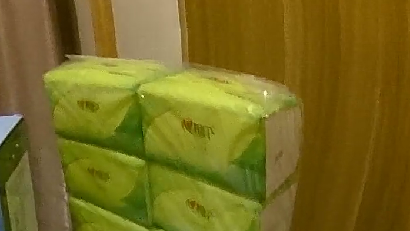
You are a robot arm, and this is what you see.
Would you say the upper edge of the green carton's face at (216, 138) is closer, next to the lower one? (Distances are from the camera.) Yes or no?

yes

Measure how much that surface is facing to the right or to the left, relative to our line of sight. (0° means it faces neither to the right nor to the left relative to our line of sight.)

32° left

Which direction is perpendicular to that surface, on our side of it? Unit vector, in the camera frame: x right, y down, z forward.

[-0.51, 0.29, -0.81]

